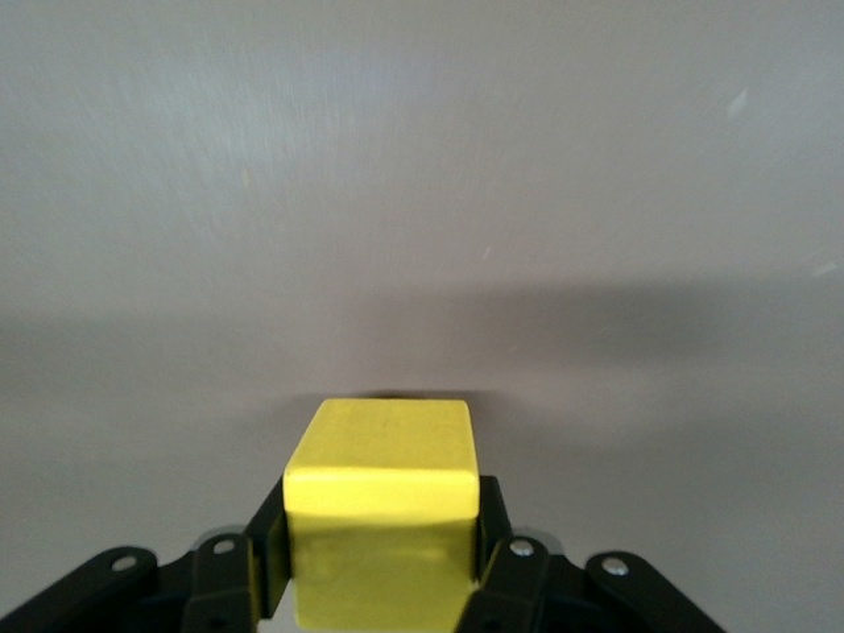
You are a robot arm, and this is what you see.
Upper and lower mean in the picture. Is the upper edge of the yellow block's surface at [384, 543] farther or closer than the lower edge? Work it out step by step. Normal (right, down, forward): [-0.06, 0.18, -0.98]
Result: Closer
